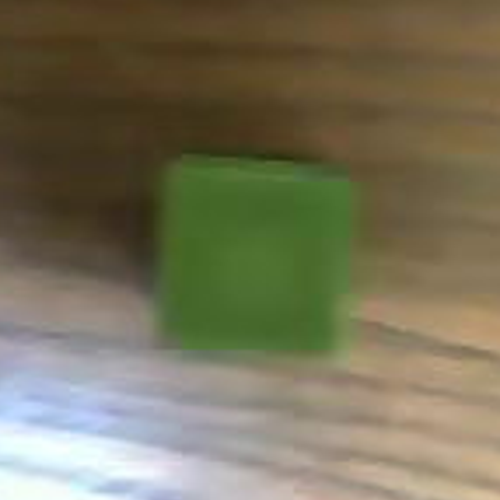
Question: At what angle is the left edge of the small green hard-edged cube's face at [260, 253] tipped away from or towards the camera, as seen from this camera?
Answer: 4° towards the camera

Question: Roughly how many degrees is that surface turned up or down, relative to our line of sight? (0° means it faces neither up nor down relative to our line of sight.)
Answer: 2° down

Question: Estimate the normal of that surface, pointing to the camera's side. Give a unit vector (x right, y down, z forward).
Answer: [0.07, 0.03, -1.00]

